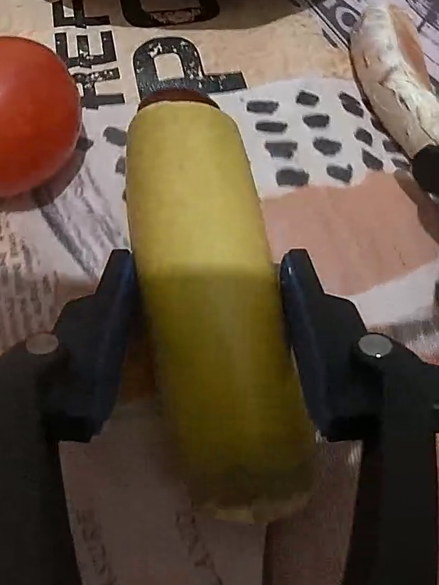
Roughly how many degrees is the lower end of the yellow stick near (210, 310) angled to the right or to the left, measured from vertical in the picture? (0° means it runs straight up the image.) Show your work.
Ends: lower (256, 524); upper (169, 89)
Result: 11 degrees right
